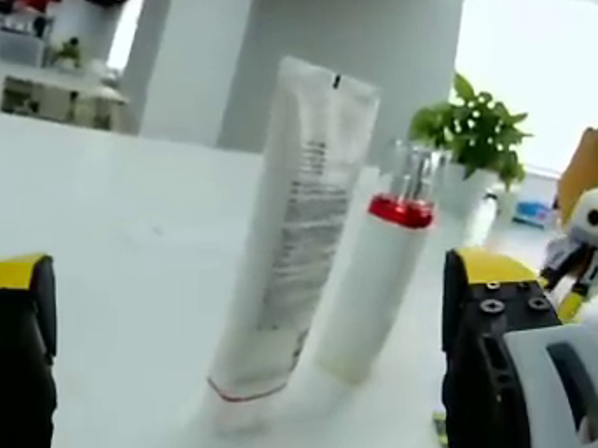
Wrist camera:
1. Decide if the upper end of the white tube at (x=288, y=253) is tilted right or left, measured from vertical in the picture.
Right.
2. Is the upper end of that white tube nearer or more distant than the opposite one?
Nearer.
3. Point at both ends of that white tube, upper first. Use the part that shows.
(x=336, y=67) and (x=225, y=429)
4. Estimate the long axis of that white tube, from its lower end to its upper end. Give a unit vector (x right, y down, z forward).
(0.25, -0.94, -0.22)
